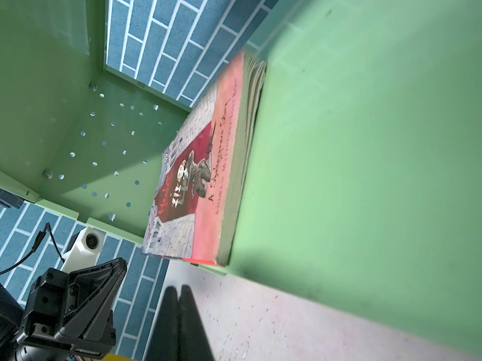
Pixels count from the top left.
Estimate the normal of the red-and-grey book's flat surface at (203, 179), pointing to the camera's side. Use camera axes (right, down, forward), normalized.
x=-0.83, y=-0.29, z=-0.47

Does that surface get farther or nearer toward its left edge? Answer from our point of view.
Farther

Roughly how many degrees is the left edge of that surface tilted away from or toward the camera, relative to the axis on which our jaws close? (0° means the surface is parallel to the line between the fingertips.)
Away from the camera by 68°

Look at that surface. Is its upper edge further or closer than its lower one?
Further

